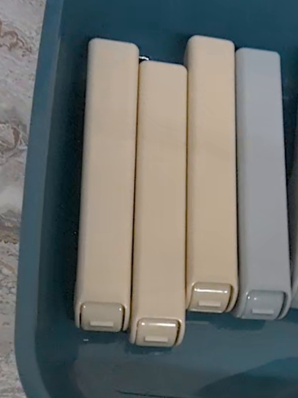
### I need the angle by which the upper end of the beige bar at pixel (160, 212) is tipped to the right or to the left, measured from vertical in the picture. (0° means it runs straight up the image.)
To the right by 1°

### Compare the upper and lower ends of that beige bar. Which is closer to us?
The lower end

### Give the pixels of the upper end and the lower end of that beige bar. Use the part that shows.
(162, 61) and (158, 346)

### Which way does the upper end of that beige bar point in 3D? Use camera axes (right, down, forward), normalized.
x=0.02, y=-0.90, z=0.43

